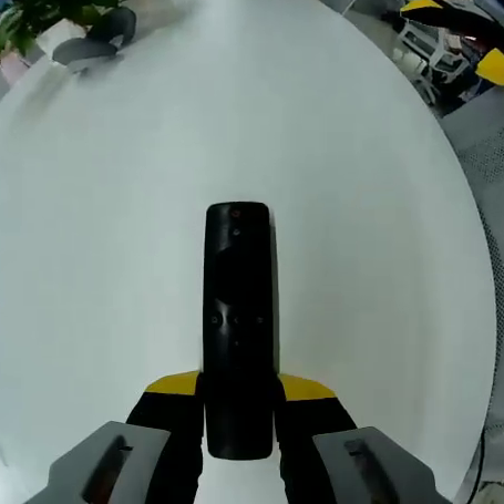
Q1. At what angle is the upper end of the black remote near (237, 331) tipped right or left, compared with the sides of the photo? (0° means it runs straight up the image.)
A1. left by 2°

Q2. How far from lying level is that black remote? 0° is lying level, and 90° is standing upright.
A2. 1°

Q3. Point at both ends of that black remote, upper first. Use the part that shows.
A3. (234, 202) and (242, 459)

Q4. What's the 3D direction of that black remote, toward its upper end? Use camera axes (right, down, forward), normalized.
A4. [-0.04, -0.96, 0.29]

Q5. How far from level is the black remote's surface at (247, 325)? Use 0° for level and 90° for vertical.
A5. 4°

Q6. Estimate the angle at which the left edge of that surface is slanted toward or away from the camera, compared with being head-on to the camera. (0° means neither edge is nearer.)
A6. toward by 3°

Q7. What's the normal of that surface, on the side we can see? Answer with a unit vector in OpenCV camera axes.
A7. [0.06, -0.29, -0.96]

